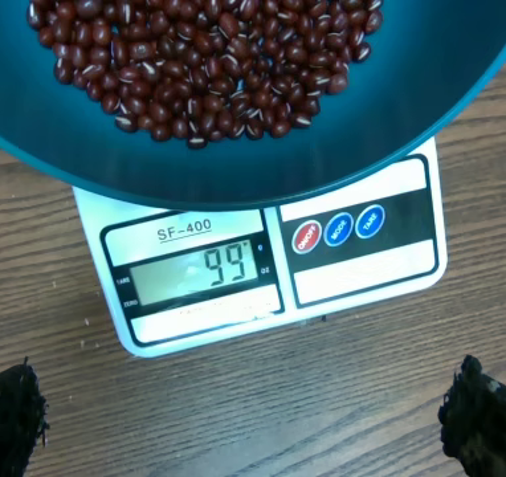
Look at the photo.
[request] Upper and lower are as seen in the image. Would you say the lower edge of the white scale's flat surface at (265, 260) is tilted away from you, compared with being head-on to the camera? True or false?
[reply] True.
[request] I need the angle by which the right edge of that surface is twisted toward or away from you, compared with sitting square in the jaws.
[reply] 6 degrees away.
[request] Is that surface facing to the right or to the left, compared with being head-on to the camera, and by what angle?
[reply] 8 degrees right.
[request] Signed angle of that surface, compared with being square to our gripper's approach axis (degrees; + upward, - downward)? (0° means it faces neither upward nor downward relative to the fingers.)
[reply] 13
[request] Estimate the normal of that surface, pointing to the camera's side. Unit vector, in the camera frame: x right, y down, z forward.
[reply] (0.11, 0.22, -0.97)
